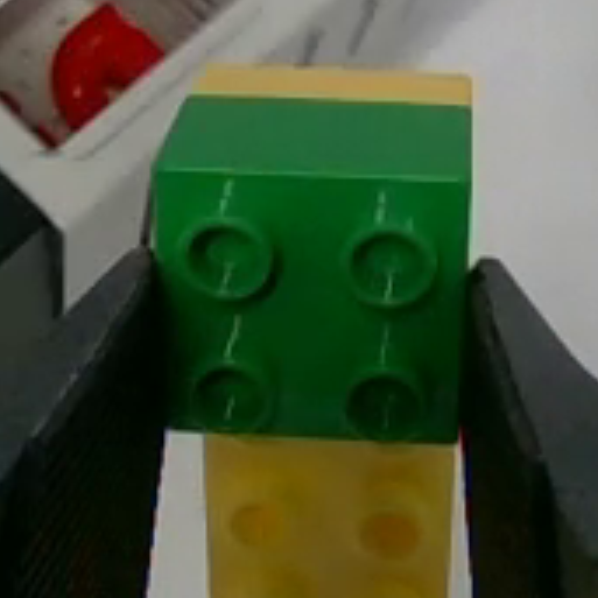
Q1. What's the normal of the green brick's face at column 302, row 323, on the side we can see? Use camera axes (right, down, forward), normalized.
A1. x=-0.09, y=0.44, z=-0.89

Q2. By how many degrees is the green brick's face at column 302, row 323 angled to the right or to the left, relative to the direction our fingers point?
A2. 2 degrees left

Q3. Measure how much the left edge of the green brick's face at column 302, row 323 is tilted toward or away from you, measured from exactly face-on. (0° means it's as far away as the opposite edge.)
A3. 5 degrees away

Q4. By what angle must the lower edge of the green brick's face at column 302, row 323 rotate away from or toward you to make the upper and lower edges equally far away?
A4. Turn it 27 degrees toward me

